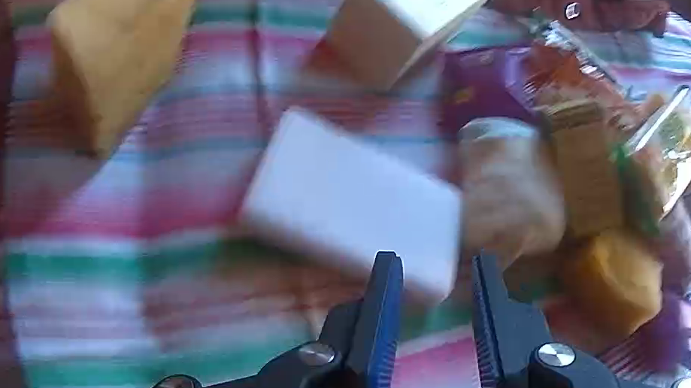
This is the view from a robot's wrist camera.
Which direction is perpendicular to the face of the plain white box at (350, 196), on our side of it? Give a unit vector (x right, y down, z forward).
(0.27, -0.43, -0.86)
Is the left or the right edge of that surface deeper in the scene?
the right edge
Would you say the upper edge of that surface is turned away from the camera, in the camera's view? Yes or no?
yes
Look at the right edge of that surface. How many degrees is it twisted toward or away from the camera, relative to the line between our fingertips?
away from the camera by 25 deg
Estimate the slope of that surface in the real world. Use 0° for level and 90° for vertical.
3 deg
